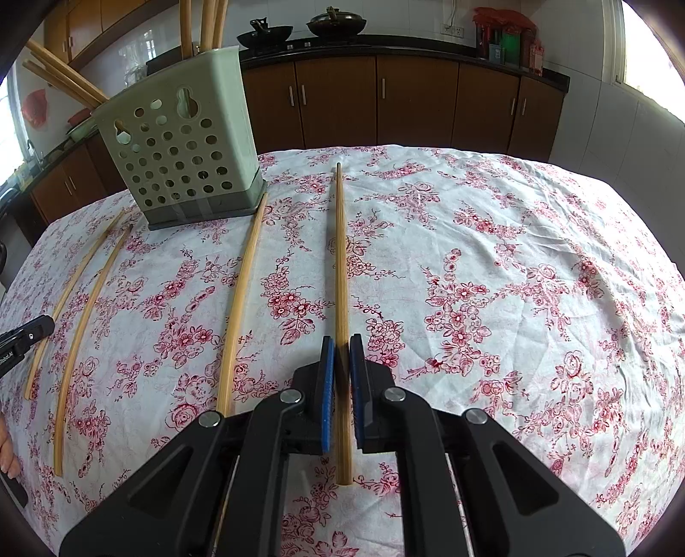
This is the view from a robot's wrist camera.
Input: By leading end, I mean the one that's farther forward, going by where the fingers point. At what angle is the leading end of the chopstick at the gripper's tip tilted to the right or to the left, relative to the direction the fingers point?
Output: 1 degree to the left
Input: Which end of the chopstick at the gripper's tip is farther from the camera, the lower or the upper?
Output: The upper end
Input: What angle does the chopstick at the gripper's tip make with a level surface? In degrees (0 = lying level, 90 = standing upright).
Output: 1 degree
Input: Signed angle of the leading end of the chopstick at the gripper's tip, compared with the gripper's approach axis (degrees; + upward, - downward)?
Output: 34
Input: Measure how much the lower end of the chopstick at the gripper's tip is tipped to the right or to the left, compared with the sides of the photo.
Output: 1 degree to the right
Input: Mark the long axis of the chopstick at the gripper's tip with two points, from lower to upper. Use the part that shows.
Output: 344,485 and 339,163
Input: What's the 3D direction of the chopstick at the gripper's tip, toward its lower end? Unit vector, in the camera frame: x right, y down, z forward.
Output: [0.01, 0.75, -0.66]
